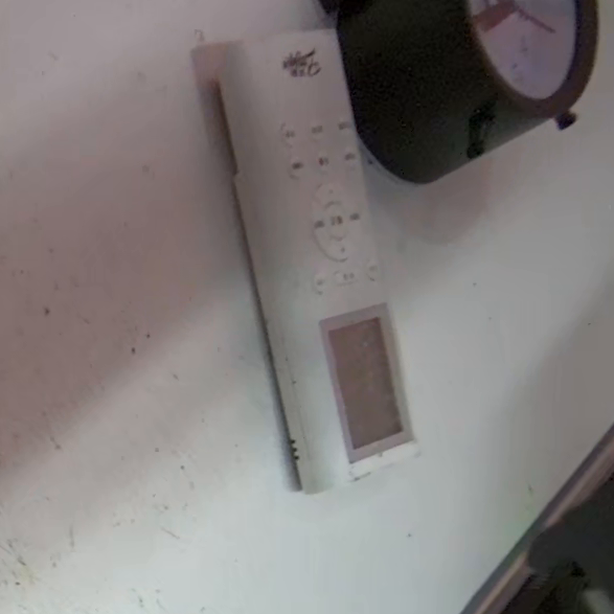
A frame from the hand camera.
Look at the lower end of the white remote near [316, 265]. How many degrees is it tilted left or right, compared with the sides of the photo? 10 deg right
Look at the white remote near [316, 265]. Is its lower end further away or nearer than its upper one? nearer
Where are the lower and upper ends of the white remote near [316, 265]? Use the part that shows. [355, 483] and [272, 22]
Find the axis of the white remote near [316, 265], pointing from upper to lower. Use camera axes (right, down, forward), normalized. x=0.26, y=0.96, z=-0.10
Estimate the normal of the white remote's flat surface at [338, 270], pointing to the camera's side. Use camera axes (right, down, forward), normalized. x=0.79, y=-0.27, z=-0.55
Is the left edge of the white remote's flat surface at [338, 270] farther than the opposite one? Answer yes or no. no
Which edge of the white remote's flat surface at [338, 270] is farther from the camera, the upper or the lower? the upper edge
